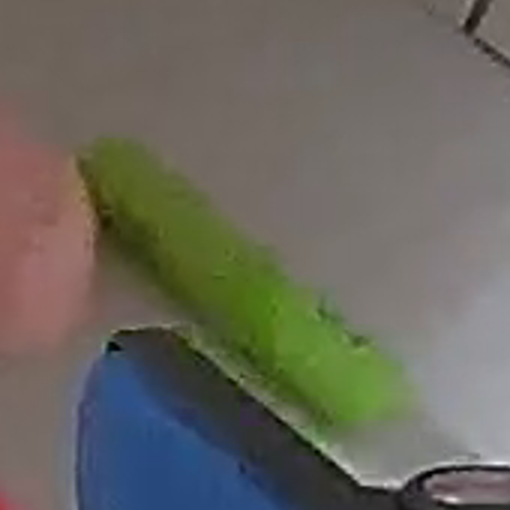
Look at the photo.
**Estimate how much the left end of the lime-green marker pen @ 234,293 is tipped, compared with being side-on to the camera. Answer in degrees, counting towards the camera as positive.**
-14

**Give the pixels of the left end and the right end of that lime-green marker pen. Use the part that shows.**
84,148 and 382,438

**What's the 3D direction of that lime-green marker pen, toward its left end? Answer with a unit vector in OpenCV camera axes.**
[-0.70, -0.67, 0.24]

